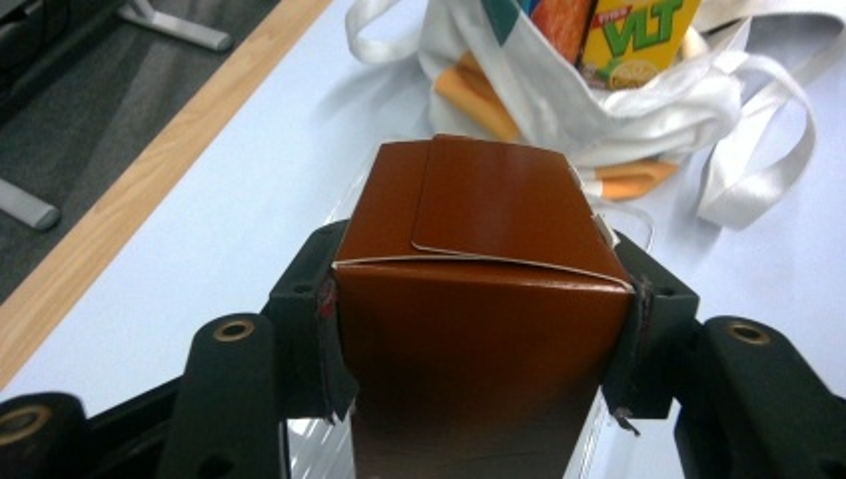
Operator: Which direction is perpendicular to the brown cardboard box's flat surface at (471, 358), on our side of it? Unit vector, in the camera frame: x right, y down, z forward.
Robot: [-0.05, 0.49, -0.87]
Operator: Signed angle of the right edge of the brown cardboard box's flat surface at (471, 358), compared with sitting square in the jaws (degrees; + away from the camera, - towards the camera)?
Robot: -3
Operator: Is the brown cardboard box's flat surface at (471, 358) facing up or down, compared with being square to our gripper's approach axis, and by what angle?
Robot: 12° down
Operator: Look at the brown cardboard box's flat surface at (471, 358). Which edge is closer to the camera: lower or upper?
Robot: the upper edge
